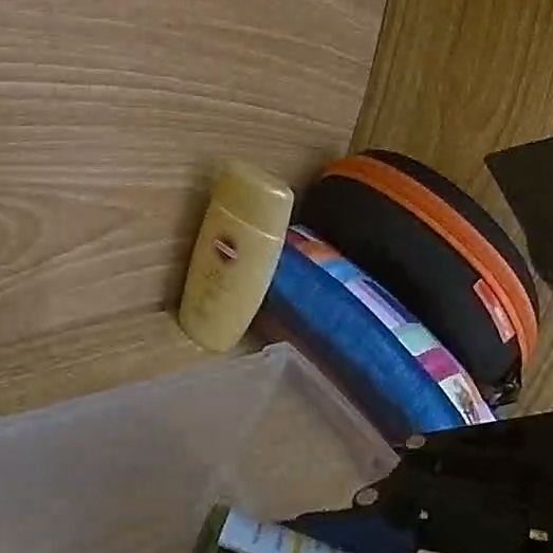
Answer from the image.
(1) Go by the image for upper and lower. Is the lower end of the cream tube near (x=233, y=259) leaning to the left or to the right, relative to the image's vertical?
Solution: Left.
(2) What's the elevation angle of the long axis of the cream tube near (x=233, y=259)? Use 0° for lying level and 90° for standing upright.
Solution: 88 degrees.
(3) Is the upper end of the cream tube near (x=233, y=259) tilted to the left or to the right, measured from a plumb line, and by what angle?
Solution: Left by 1 degree.
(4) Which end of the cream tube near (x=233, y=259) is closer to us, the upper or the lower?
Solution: Upper.
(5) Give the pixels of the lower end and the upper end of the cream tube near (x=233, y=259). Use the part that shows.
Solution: (x=202, y=349) and (x=259, y=168)
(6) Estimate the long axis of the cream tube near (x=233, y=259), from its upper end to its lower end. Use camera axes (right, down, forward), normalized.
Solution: (-0.36, 0.86, 0.35)
